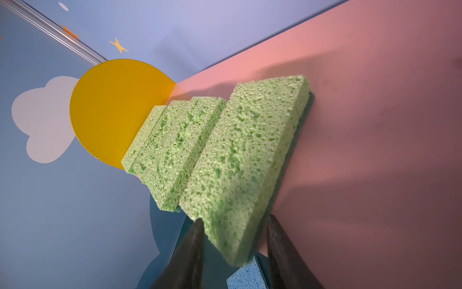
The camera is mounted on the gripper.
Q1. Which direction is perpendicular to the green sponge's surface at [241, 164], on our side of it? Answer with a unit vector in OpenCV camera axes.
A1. x=-0.61, y=-0.38, z=-0.69

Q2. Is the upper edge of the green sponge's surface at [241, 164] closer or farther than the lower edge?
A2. Farther

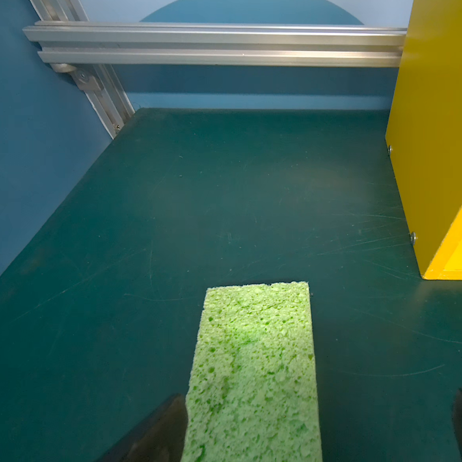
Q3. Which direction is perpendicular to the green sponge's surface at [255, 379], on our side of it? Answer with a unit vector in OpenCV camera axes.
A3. x=-0.24, y=-0.66, z=-0.71

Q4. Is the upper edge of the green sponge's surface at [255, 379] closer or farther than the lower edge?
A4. Farther

